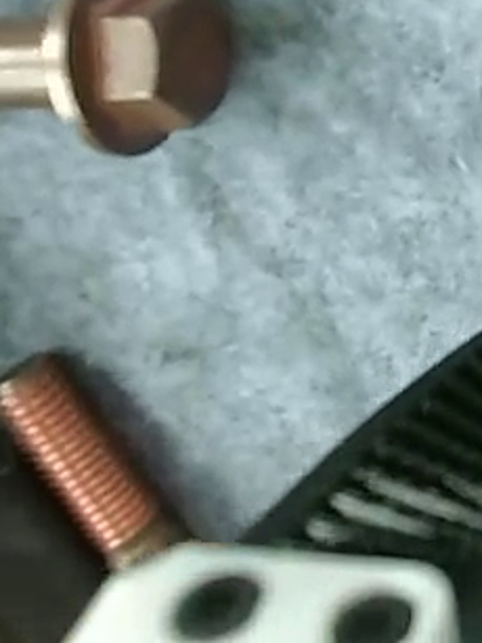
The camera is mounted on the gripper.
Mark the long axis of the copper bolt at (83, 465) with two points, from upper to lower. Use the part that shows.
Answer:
(13, 369) and (153, 559)
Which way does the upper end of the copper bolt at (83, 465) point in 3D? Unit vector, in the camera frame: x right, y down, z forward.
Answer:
(-0.51, -0.82, -0.26)
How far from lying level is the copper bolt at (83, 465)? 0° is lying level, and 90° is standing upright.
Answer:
6°
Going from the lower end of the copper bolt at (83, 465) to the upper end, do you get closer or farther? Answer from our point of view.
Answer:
closer
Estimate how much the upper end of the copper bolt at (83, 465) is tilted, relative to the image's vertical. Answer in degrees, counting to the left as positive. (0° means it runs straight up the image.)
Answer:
36
